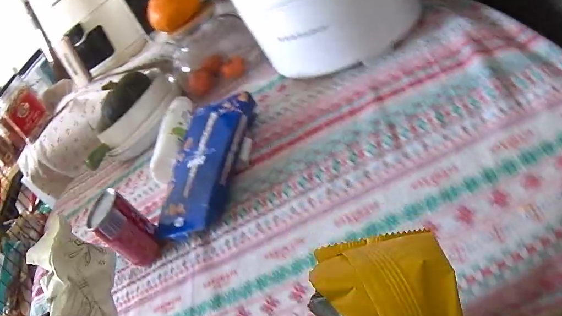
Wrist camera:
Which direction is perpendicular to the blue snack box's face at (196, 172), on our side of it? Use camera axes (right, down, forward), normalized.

(-0.47, -0.55, -0.69)

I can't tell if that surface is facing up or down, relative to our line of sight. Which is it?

up

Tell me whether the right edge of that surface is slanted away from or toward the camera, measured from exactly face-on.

toward

